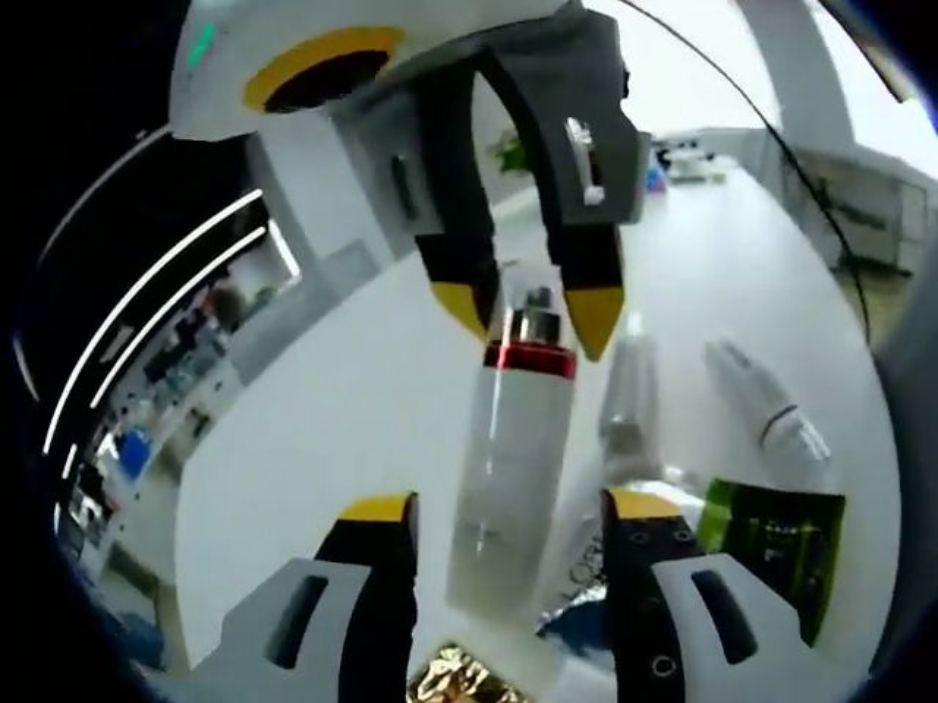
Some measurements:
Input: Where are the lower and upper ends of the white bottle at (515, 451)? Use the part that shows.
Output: (486, 621) and (537, 277)
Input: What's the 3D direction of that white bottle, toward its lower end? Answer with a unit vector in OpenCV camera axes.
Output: (-0.16, 0.97, -0.18)
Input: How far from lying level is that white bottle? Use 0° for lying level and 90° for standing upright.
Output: 37 degrees.
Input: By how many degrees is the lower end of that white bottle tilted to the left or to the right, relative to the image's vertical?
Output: 8 degrees left.
